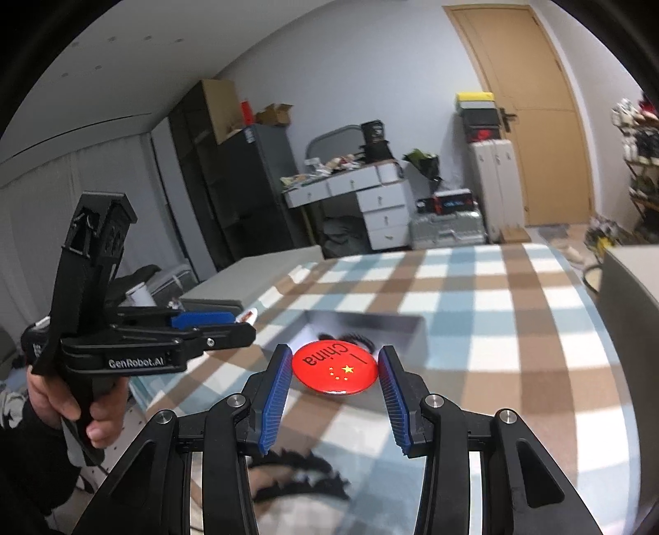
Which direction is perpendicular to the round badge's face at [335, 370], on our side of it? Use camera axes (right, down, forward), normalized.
(0.00, -0.91, -0.41)
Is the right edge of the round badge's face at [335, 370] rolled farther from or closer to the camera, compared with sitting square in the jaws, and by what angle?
Farther by 1°
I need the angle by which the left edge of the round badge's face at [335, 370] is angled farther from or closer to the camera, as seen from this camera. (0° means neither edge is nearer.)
Closer by 1°
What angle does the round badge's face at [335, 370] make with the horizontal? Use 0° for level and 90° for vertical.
18°
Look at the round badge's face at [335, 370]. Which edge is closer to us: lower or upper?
Lower
